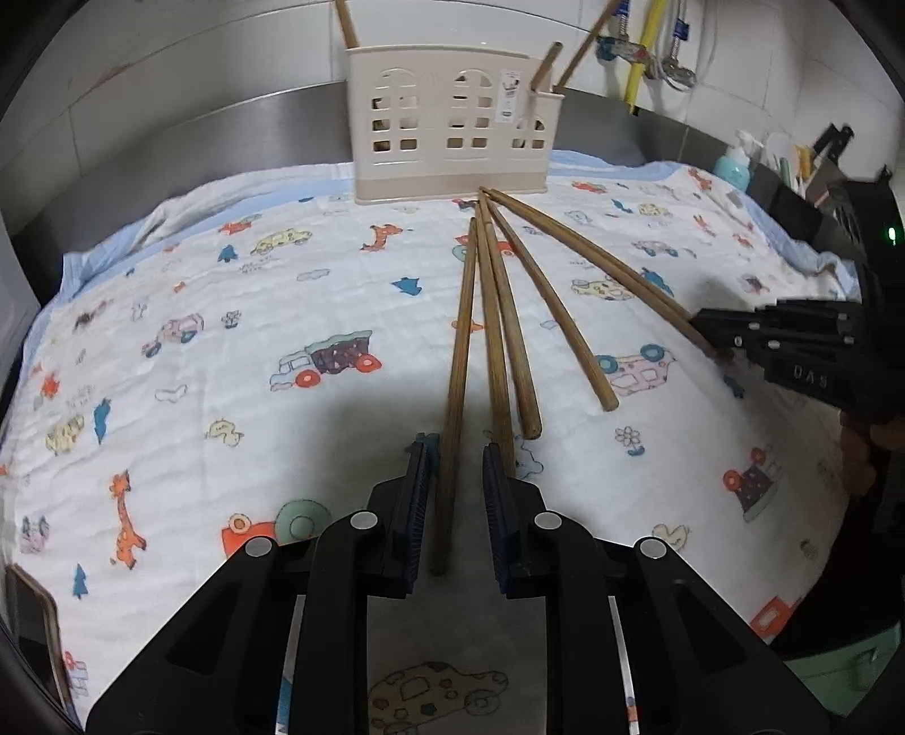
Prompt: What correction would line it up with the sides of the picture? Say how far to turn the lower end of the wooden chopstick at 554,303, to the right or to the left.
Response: turn it left by 31°

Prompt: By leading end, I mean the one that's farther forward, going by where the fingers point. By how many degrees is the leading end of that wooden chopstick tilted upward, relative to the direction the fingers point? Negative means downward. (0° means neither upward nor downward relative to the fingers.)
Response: 36

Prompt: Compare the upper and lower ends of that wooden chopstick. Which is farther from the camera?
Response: upper

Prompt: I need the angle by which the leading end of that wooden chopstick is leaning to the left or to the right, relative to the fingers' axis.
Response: left by 14°

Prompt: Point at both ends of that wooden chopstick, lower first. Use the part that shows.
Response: 613,410 and 488,202

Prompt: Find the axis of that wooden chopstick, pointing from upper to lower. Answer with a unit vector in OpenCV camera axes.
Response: [0.20, 0.76, -0.61]

